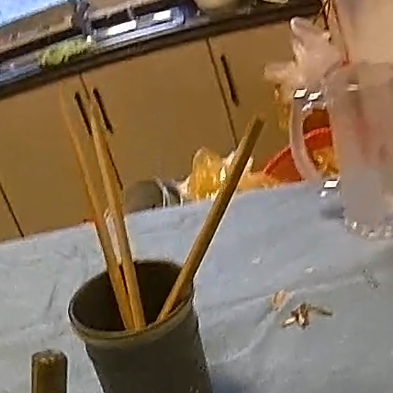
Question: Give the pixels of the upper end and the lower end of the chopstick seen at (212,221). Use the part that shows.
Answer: (259,117) and (161,325)

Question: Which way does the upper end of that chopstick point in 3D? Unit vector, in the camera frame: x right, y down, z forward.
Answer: x=0.38, y=-0.85, z=-0.37

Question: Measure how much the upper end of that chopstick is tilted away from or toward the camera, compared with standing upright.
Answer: 3 deg toward the camera

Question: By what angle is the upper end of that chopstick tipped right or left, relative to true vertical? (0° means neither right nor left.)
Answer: 35 deg right

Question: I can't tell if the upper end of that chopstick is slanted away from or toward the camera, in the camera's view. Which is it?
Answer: Toward the camera

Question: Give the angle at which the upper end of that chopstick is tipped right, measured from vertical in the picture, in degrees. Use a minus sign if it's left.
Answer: 25

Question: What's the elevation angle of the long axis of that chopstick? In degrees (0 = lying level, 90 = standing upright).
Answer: 55 deg

